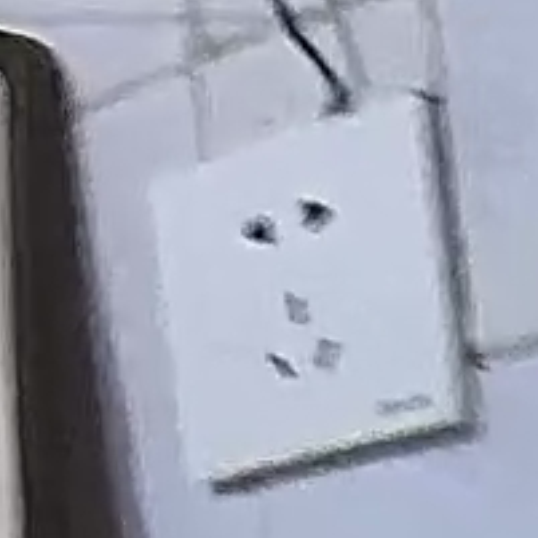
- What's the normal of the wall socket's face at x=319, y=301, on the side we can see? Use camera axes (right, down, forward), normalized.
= [-0.62, -0.06, -0.78]
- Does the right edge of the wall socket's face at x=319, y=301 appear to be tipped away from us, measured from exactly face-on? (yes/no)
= No
